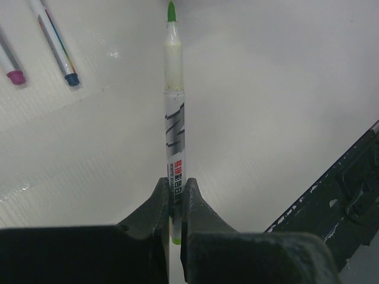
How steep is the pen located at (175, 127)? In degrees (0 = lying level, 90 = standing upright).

29 degrees

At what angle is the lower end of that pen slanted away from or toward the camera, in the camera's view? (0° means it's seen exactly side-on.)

Away from the camera by 26 degrees

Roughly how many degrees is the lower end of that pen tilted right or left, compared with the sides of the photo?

Right by 1 degree

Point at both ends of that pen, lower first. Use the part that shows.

(177, 244) and (172, 1)

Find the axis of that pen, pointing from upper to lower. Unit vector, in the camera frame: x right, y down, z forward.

(0.00, 0.92, 0.40)

